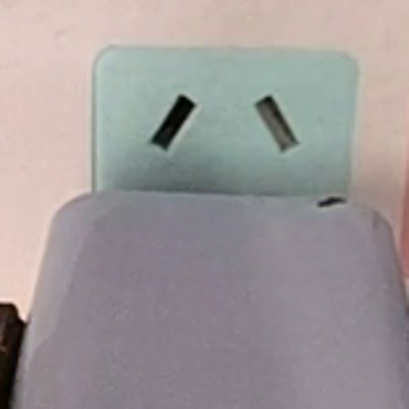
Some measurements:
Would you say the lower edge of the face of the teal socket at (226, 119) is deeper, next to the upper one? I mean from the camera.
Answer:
Yes
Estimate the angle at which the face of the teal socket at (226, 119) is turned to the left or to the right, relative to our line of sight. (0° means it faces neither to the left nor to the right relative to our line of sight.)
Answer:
Right by 5°
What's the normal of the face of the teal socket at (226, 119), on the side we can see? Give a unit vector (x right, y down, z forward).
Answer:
(0.05, 0.39, -0.92)
